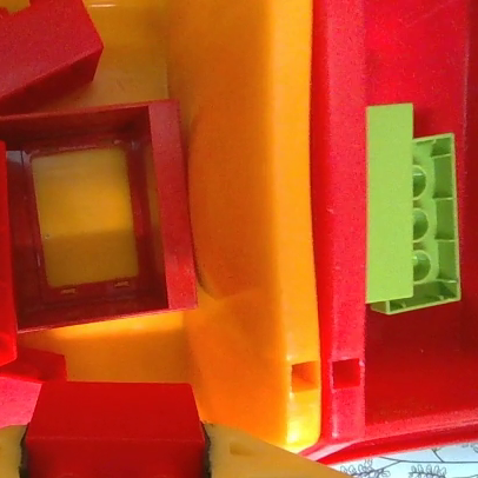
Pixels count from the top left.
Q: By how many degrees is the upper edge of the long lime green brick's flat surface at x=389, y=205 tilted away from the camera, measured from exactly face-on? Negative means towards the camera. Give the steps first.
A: Normal (right, down, forward): (0.39, 0.06, -0.92)
Result: -1
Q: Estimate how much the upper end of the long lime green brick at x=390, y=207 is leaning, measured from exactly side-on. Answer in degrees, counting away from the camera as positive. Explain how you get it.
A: Ends: upper x=391, y=103; lower x=388, y=305
Axis, lower to upper (right, down, forward): (-0.04, -1.00, -0.08)
Result: -2
